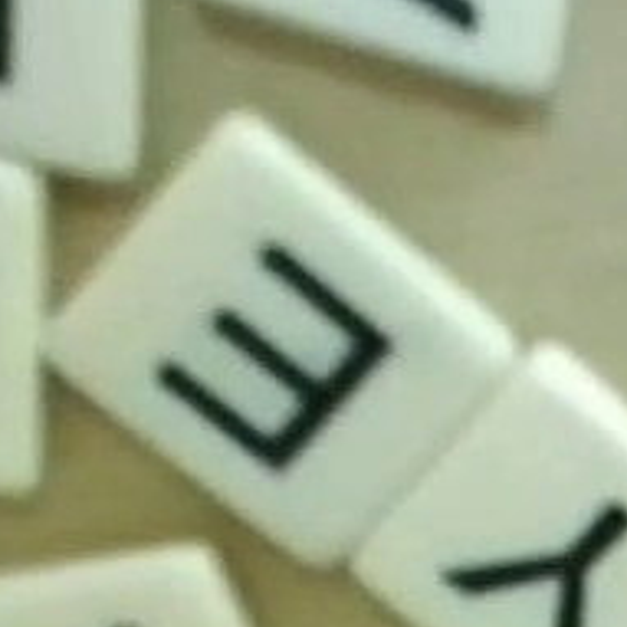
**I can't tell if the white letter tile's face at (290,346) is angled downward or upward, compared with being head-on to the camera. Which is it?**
downward

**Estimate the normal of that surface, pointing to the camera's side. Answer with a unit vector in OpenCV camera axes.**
[-0.22, 0.23, -0.95]

